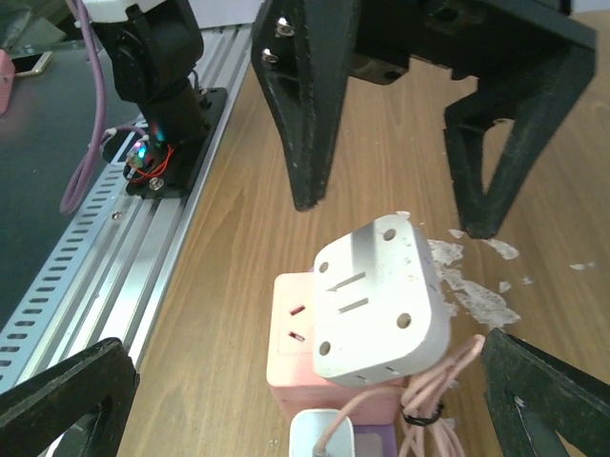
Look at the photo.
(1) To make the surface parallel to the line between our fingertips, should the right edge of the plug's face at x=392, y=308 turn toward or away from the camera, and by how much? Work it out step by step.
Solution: Normal (right, down, forward): [-0.66, -0.51, -0.55]
Line between the fingertips: [1.00, -0.01, -0.01]
Result: turn it 41° away from the camera
